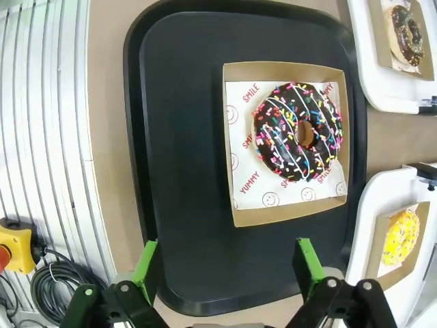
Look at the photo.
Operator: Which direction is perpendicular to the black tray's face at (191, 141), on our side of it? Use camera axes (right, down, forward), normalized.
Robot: x=0.21, y=0.15, z=-0.97
